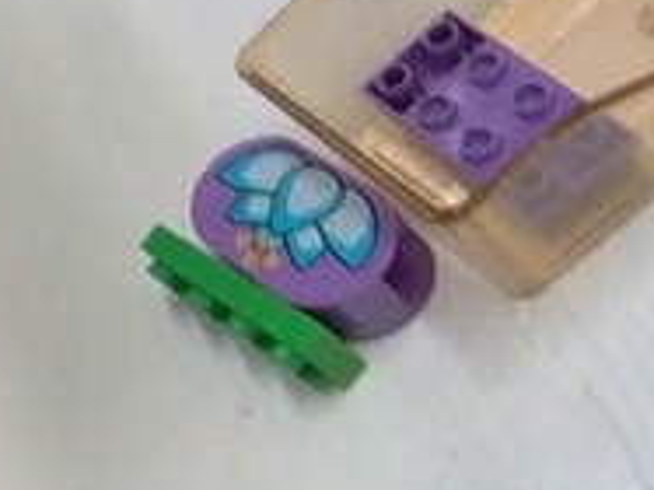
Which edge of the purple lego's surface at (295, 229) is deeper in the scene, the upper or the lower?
upper
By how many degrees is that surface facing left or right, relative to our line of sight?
22 degrees left
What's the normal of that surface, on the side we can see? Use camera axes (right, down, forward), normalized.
x=-0.34, y=-0.37, z=-0.86
